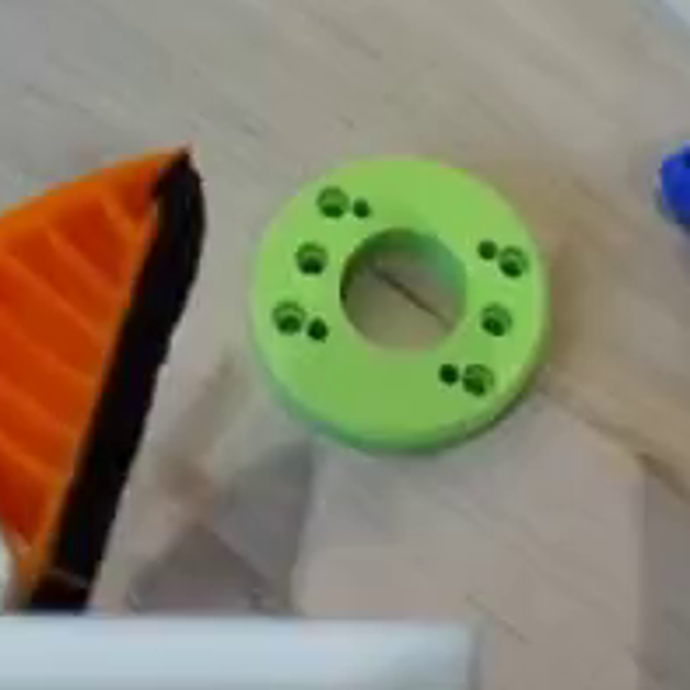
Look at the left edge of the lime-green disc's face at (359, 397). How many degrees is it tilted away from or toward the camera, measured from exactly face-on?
4° toward
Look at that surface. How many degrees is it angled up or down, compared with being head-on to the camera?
14° up
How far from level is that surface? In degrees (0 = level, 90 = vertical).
0°
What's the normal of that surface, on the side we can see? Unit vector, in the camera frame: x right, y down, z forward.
[0.06, -0.28, -0.96]
